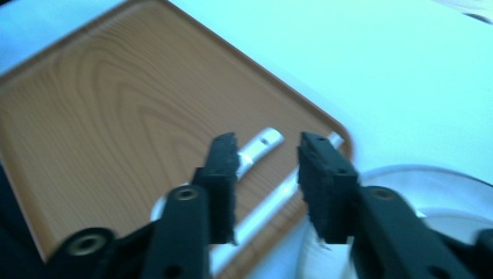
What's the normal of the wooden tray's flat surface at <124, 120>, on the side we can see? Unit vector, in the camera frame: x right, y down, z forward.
(-0.11, -0.46, -0.88)

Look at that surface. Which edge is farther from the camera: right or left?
The left edge

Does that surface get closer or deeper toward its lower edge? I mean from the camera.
Closer

